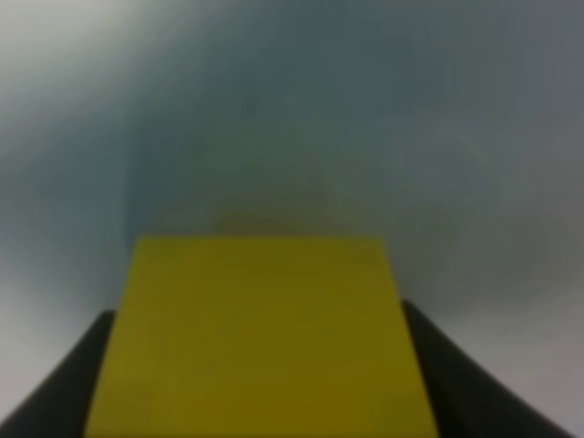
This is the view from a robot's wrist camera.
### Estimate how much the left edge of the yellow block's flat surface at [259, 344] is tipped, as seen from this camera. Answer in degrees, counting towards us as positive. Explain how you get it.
Normal (right, down, forward): (0.06, -0.80, -0.59)
Result: 3

